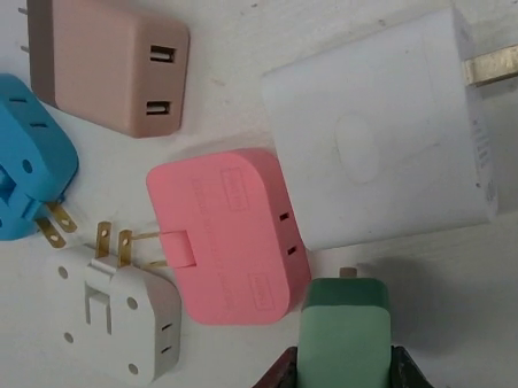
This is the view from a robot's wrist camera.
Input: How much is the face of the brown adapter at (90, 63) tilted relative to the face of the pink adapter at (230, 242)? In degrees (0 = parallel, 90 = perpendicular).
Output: 5°
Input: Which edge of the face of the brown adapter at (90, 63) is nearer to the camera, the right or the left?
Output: right
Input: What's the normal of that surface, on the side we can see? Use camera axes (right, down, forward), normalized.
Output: (-0.48, 0.20, -0.86)
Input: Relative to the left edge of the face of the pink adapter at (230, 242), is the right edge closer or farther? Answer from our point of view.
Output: closer
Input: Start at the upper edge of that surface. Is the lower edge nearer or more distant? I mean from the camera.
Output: more distant
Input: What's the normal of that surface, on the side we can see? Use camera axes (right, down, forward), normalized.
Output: (-0.55, 0.18, -0.81)
